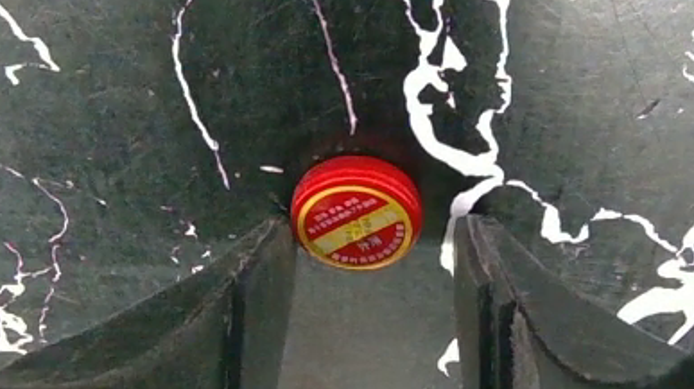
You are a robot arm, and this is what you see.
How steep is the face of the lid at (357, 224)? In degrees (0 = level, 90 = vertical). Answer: 3 degrees.
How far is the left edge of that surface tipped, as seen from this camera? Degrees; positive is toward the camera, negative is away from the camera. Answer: -2
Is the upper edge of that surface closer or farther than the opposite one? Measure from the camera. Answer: Closer.
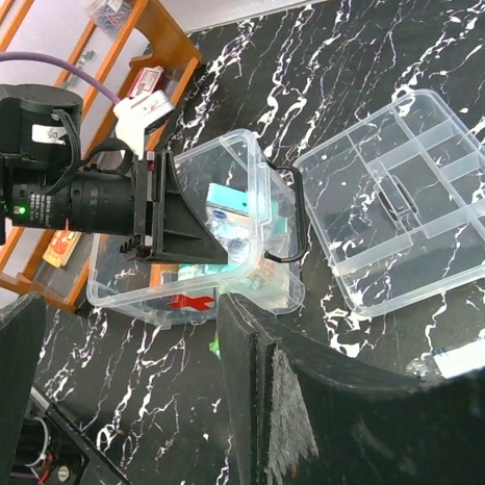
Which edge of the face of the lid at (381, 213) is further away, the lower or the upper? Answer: The upper edge.
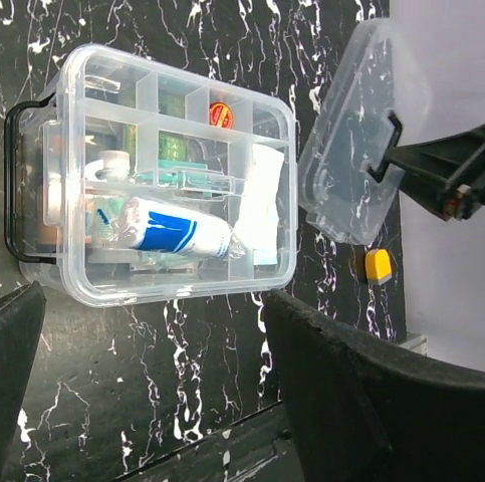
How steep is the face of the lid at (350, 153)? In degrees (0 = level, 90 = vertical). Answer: 12 degrees.
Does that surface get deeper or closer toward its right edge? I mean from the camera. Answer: Deeper.
